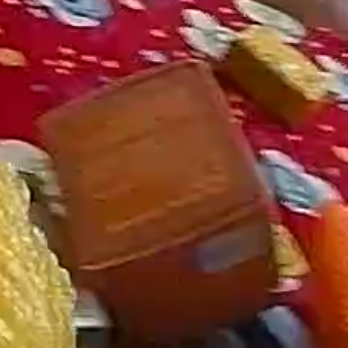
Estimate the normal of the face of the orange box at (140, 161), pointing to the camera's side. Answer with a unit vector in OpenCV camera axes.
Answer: x=-0.25, y=-0.54, z=-0.80
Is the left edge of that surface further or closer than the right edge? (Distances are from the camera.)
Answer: Further.
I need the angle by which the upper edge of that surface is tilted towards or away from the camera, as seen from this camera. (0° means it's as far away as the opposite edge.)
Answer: Away by 35 degrees.
